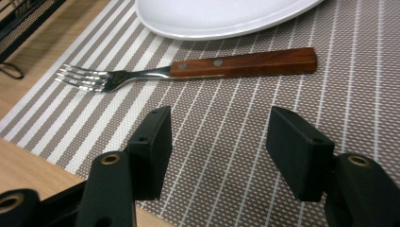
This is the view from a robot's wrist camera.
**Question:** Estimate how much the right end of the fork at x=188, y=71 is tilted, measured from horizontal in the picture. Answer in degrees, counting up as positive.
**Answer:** 6

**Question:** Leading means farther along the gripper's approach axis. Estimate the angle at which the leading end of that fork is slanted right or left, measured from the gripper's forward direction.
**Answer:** 70° left

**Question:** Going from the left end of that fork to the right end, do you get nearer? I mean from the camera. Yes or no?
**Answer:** yes

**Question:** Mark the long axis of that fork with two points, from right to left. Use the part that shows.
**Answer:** x=316, y=58 and x=56, y=84

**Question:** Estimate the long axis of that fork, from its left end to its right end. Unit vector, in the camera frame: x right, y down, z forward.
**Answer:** x=0.93, y=-0.02, z=-0.36

